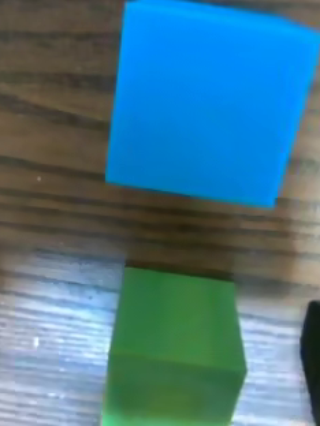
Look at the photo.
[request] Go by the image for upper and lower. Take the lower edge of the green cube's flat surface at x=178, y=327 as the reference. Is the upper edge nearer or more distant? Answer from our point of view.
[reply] More distant.
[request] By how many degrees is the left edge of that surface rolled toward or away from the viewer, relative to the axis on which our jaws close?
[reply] 6° toward the viewer.
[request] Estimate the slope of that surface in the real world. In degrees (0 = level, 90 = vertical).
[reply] 88°.
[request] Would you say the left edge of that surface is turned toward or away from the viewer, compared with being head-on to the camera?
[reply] Toward the viewer.
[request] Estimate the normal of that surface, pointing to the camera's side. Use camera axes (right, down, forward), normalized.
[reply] [0.14, -0.85, -0.50]
